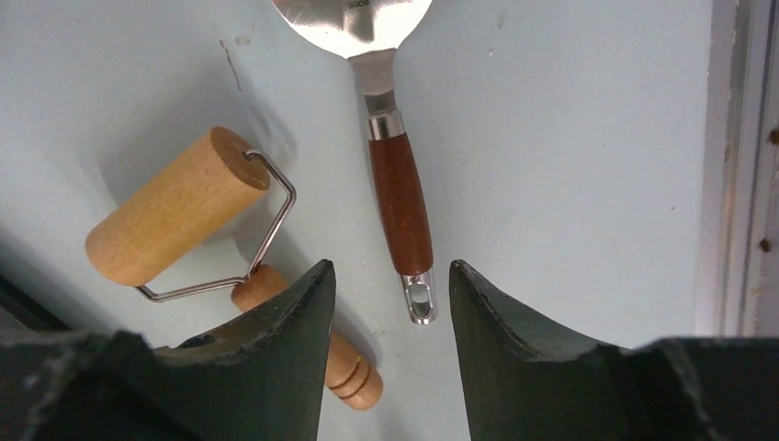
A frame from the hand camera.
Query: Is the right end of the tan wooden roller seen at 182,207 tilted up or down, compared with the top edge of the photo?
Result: up
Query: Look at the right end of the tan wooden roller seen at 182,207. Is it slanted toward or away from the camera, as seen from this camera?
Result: toward
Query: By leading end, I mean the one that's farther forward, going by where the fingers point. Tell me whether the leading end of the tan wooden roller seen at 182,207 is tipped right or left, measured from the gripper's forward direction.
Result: right
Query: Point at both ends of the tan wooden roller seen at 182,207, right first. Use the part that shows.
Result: 254,151 and 99,272
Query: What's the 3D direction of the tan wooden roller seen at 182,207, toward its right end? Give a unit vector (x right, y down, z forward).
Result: [0.81, -0.55, -0.18]
